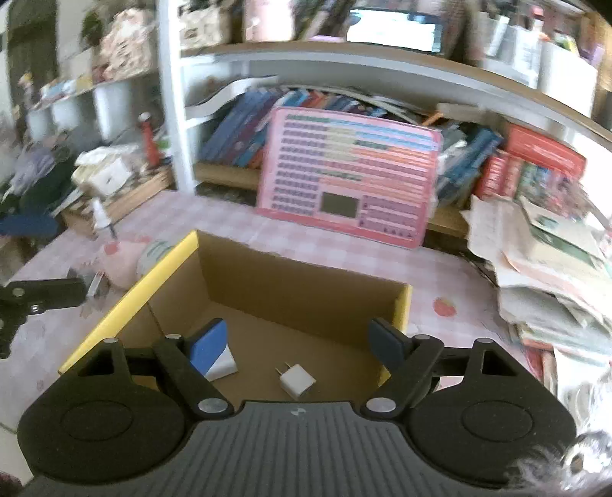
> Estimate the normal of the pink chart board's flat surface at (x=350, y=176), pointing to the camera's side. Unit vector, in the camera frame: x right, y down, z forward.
(-0.27, 0.20, -0.94)
